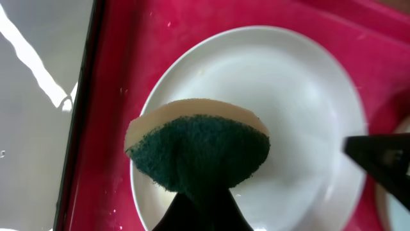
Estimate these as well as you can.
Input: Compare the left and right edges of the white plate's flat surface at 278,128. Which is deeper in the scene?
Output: The right edge.
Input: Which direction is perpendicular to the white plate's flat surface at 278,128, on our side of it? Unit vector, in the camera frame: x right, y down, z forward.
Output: [0.25, 0.05, -0.97]
